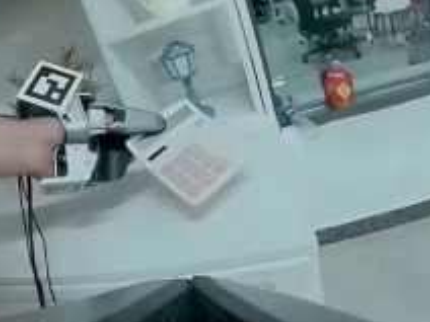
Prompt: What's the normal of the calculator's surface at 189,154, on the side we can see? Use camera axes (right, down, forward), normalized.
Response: [-0.08, -0.60, -0.80]

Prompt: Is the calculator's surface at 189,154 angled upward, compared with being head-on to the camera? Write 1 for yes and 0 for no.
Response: 1

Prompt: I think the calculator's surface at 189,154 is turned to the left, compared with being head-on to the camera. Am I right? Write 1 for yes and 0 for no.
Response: 1

